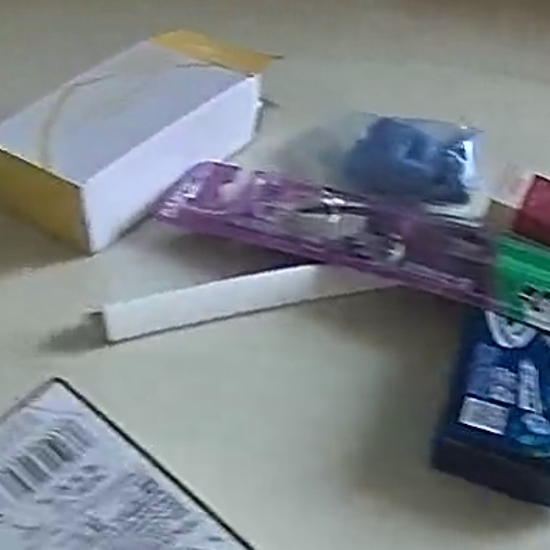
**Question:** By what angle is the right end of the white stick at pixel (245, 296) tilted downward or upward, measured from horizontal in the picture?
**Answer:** 10 degrees up

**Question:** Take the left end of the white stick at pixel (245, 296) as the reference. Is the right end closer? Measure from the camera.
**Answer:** no

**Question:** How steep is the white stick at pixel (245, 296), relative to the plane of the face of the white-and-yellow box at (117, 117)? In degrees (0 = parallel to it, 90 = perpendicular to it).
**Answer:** 0 degrees

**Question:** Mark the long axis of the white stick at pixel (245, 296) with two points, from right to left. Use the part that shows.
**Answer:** (393, 272) and (98, 327)

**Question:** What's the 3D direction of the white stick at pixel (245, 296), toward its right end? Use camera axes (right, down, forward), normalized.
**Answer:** x=0.95, y=-0.18, z=0.24

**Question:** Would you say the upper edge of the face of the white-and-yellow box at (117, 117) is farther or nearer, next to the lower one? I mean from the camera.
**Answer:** farther

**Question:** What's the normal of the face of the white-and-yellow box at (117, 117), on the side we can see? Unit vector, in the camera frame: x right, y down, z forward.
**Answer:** x=0.04, y=-0.71, z=-0.70

